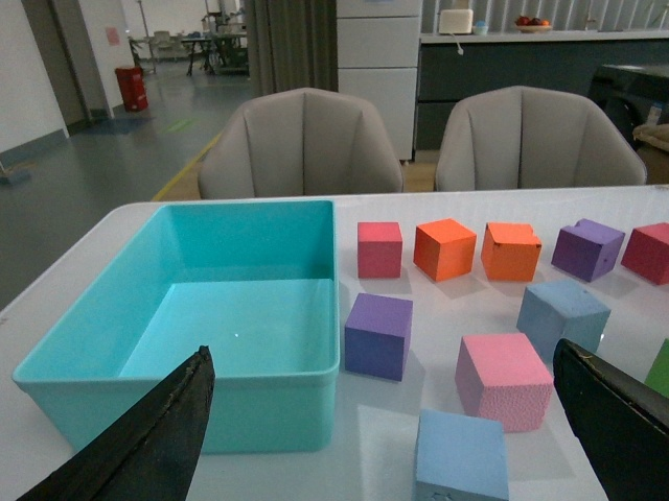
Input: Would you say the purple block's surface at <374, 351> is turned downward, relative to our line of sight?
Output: Yes.
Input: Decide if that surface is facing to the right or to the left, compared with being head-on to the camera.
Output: Left.
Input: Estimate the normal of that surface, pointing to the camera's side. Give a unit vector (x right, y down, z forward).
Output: (-0.27, 0.52, -0.81)
